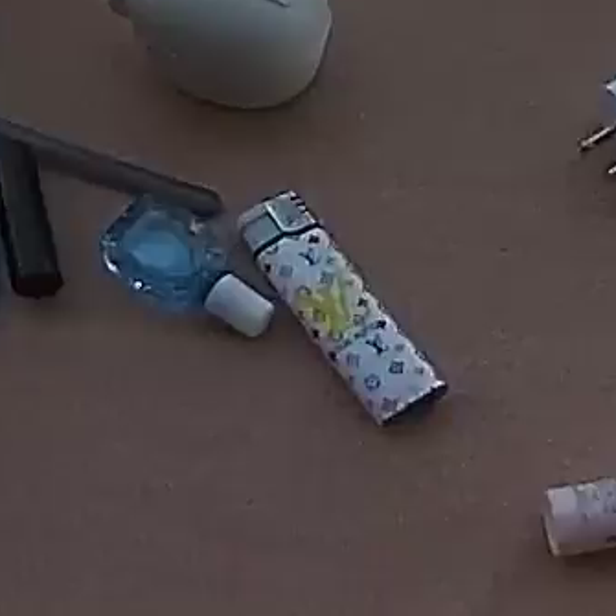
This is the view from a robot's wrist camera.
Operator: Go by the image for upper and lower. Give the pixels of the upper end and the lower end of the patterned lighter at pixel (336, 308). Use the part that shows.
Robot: (258, 202) and (417, 412)
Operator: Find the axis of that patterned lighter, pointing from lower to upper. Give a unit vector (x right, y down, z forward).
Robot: [-0.53, -0.77, 0.36]
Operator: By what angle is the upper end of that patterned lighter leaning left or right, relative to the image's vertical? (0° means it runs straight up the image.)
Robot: 37 degrees left
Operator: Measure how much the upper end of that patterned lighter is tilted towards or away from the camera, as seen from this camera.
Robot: 21 degrees away from the camera
